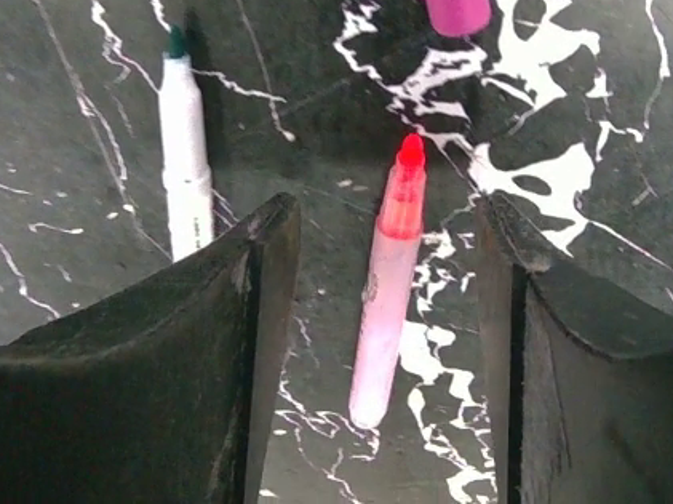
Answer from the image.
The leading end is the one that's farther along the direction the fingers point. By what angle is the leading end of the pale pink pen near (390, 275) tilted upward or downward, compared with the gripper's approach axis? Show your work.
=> Ends: upper (415, 134); lower (363, 428)
Axis, lower to upper (right, down, forward): (0.08, -0.74, -0.67)
Fingers: (0.05, -0.87, 0.50)
Result: 72 deg up
